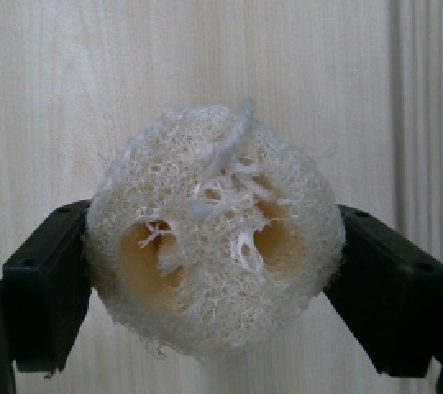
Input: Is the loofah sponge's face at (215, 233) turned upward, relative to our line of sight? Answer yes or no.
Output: No.
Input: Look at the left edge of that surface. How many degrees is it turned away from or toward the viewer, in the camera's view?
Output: 4° toward.
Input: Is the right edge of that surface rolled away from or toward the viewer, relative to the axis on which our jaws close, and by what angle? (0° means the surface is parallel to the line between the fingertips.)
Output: 3° toward.
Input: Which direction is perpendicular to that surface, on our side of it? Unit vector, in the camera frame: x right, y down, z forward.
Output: (0.09, 0.26, -0.96)
